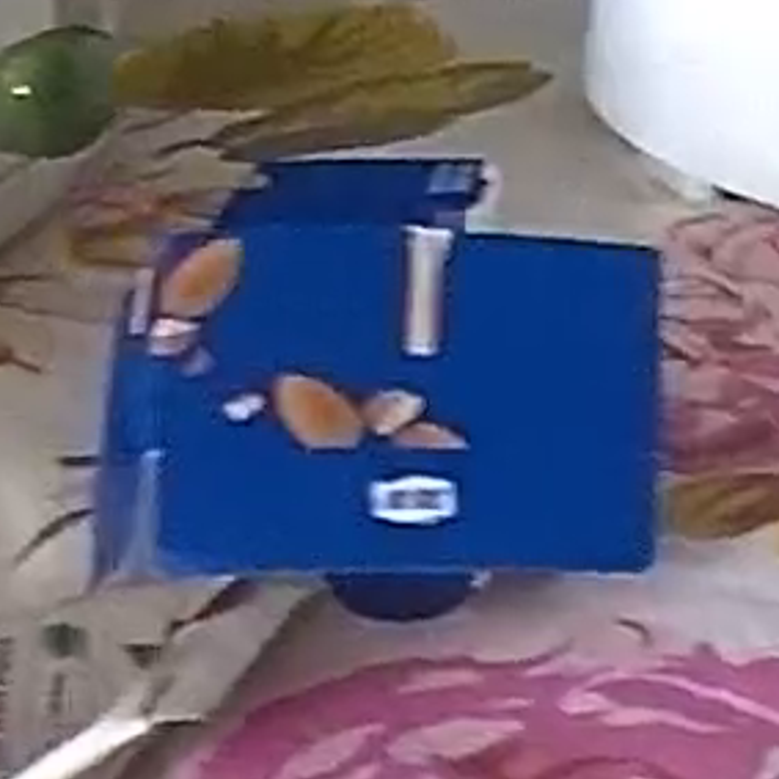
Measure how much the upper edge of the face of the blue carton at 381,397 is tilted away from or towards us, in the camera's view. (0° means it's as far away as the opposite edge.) Away by 28 degrees.
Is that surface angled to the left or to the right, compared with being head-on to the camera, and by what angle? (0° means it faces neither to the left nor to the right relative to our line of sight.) Right by 8 degrees.
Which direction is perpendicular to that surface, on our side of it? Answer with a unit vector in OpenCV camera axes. x=0.13, y=-0.48, z=-0.87
